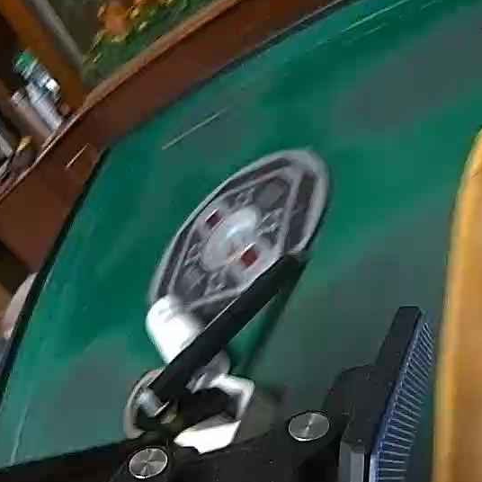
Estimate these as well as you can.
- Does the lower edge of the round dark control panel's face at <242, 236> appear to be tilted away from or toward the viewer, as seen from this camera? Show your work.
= Normal (right, down, forward): (-0.63, -0.61, -0.48)
Result: toward
